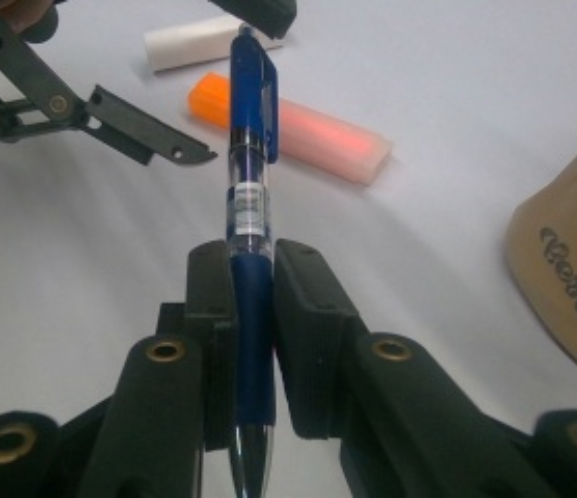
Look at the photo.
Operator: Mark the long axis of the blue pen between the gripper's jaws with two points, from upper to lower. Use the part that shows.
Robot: (249, 25) and (255, 497)
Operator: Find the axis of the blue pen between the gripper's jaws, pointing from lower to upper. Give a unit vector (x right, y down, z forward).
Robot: (-0.05, -0.90, 0.43)
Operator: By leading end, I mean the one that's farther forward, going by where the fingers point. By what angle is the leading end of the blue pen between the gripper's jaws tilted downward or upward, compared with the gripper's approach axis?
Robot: 47 degrees up.
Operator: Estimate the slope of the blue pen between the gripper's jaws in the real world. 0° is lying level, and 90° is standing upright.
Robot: 9 degrees.
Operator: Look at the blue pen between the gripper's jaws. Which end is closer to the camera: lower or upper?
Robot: Lower.
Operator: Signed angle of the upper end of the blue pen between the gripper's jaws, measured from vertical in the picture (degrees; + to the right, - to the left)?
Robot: -1
